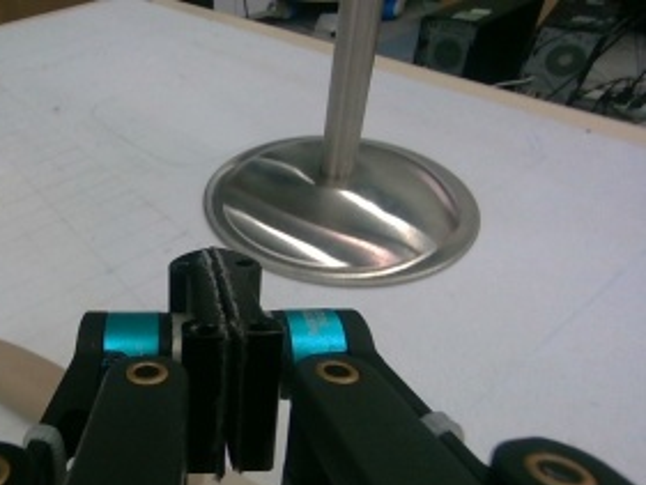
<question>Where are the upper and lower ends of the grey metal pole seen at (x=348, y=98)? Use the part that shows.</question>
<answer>(x=363, y=0) and (x=334, y=186)</answer>
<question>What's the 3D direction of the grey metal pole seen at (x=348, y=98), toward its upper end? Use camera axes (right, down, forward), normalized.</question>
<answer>x=0.11, y=-0.76, z=-0.64</answer>
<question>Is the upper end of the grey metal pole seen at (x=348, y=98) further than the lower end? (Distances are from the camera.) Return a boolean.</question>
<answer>false</answer>
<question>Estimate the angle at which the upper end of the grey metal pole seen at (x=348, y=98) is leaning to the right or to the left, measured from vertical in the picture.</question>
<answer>to the right by 9°</answer>
